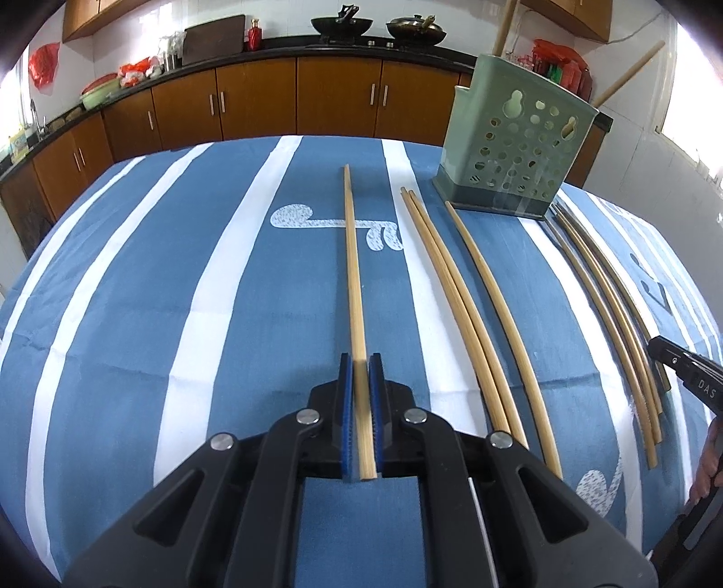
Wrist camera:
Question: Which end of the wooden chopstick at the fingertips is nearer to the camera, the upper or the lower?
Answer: the lower end

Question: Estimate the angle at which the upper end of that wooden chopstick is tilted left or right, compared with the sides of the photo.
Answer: left by 4°

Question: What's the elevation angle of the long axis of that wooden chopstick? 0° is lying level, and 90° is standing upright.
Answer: 1°

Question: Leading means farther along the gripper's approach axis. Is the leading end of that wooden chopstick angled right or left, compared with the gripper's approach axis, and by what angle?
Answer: left by 4°

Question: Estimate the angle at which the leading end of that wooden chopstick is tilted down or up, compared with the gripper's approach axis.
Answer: up by 35°

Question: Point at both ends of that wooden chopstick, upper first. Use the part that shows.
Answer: column 346, row 164 and column 368, row 479

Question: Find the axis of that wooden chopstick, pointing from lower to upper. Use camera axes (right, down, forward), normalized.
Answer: [-0.07, -0.76, 0.64]

